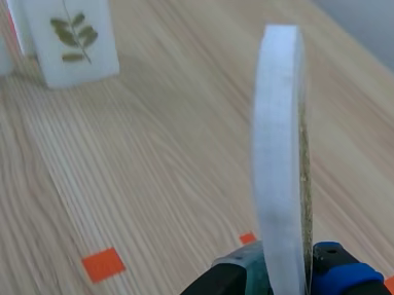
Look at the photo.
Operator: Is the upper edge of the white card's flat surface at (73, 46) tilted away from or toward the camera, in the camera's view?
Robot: toward
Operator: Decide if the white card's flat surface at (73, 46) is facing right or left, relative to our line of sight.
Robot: right
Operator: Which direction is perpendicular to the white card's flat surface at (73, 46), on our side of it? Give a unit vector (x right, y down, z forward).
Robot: [0.52, 0.46, -0.72]
